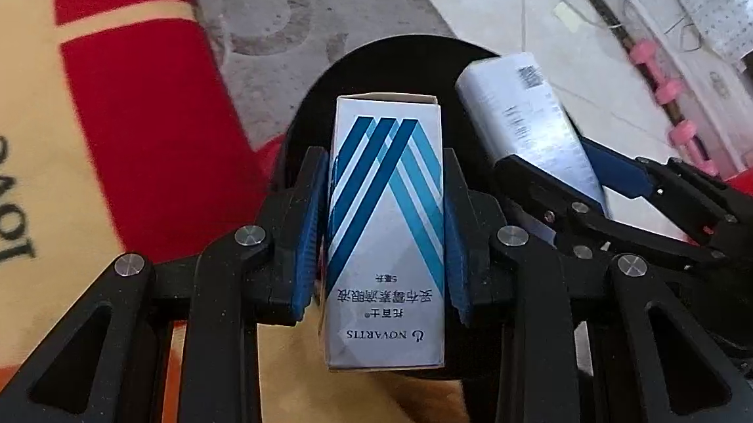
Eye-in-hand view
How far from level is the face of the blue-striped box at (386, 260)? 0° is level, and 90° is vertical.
17 degrees

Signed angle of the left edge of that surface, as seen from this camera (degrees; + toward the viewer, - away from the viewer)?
7

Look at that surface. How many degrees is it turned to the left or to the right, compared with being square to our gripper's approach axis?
7 degrees right

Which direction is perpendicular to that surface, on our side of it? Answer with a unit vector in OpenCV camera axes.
(0.10, -0.10, -0.99)

